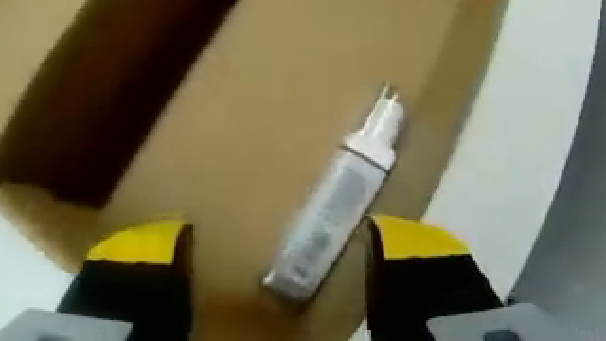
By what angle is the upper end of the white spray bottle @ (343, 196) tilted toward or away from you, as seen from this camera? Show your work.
Ends: upper (399, 91); lower (281, 296)
Axis, lower to upper (right, down, forward): (0.51, -0.86, 0.11)
Result: 6 degrees away
